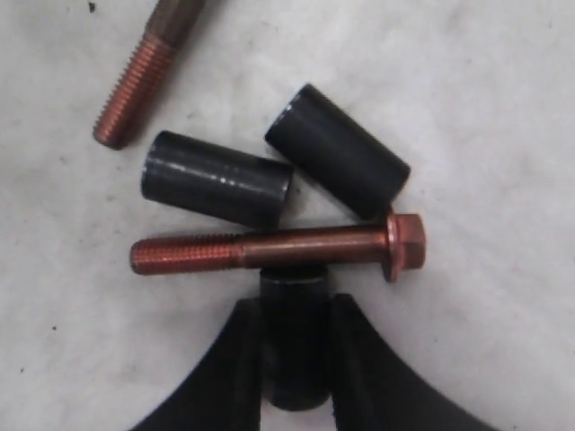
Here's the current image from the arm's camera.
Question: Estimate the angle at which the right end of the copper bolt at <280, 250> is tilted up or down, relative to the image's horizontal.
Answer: up by 3 degrees

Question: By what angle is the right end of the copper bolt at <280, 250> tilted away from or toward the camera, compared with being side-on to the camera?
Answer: toward by 6 degrees

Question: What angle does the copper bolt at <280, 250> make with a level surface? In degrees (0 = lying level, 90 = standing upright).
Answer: 3 degrees

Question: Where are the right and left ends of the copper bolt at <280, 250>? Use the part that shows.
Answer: <425, 242> and <130, 258>

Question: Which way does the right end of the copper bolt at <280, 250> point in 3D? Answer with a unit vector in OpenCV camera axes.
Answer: [1.00, -0.06, -0.07]

